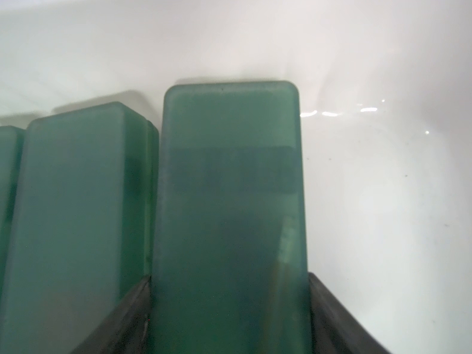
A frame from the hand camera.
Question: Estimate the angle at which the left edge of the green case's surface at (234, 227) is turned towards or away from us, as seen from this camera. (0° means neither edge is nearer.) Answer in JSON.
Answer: {"direction": "away", "degrees": 3}

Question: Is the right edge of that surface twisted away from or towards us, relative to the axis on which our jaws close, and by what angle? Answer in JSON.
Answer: {"direction": "towards", "degrees": 6}

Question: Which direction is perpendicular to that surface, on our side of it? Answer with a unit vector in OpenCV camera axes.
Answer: [-0.06, -0.20, -0.98]

